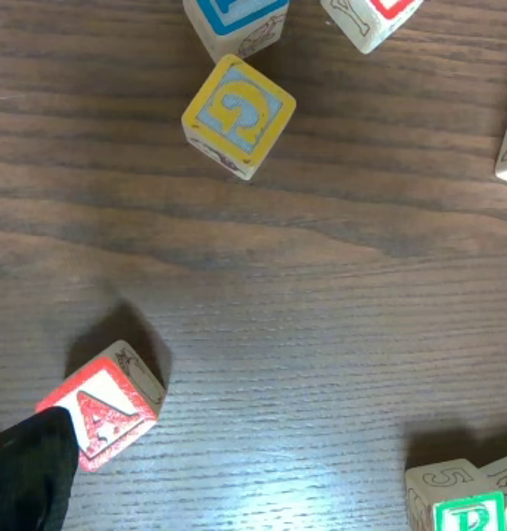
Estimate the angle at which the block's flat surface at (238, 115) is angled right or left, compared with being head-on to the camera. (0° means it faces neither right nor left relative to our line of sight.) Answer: 3° right
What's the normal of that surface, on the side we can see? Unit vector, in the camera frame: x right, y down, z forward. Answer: (0.08, 0.05, -1.00)
